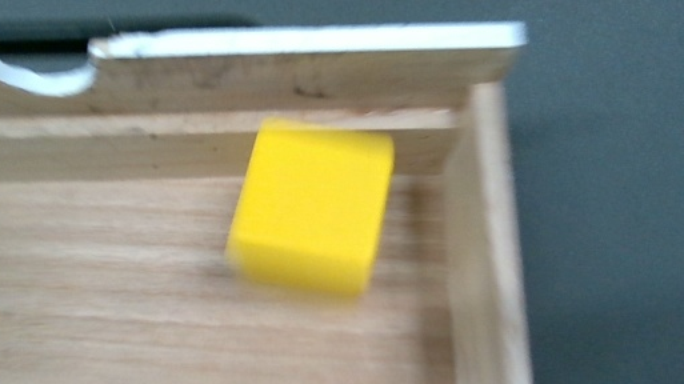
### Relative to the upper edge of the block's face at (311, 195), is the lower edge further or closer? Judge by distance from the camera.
closer

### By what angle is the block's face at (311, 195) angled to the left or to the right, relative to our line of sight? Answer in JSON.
{"direction": "right", "degrees": 2}

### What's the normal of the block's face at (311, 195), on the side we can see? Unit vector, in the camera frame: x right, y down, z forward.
(0.09, -0.38, -0.92)

